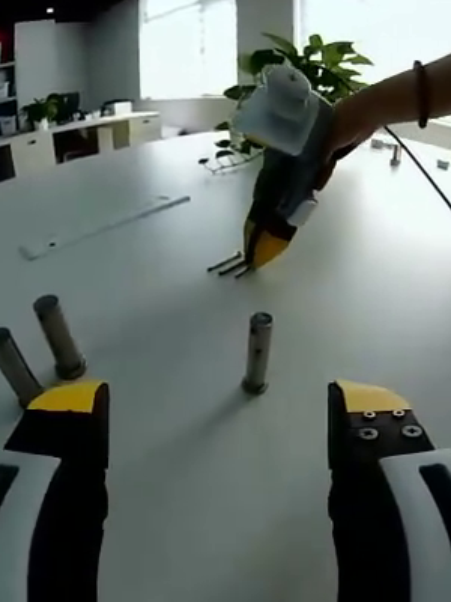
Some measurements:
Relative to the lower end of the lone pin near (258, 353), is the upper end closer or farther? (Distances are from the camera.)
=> closer
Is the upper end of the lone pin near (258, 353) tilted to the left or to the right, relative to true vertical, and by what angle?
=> 0°
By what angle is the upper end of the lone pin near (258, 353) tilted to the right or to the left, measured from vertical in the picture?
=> 6° right
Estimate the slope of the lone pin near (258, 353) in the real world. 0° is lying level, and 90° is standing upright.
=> 89°
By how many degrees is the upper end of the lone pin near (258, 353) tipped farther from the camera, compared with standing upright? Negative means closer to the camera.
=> 1
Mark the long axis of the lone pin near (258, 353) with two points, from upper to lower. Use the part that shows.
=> (262, 312) and (253, 395)
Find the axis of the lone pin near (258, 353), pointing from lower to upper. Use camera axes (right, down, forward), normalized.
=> (0.00, -0.81, -0.59)
